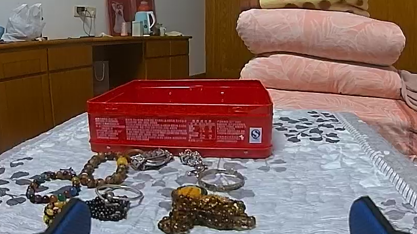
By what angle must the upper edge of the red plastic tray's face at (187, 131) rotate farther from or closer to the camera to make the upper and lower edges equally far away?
Turn it farther from the camera by 16°.

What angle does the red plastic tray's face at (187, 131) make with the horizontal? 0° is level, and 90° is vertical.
90°.

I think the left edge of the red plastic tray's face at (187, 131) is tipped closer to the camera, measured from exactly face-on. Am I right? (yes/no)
No.

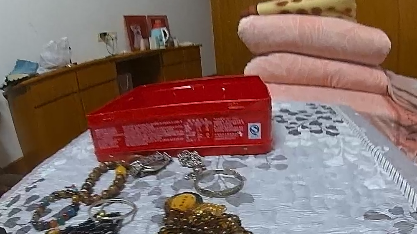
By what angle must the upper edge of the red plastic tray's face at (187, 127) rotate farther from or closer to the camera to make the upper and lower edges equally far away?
Turn it farther from the camera by 18°.

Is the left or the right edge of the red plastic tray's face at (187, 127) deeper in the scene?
The left edge.

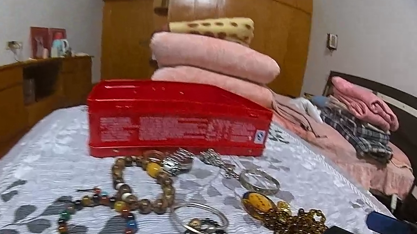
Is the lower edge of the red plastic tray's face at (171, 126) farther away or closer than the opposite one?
Farther away.

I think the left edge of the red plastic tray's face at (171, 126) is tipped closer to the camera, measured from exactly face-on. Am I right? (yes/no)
Yes.

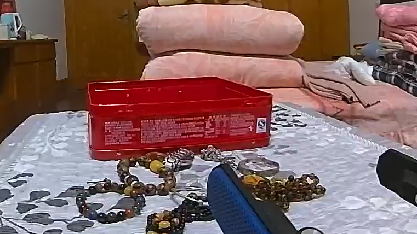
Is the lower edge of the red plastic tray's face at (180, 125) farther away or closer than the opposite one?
Farther away.

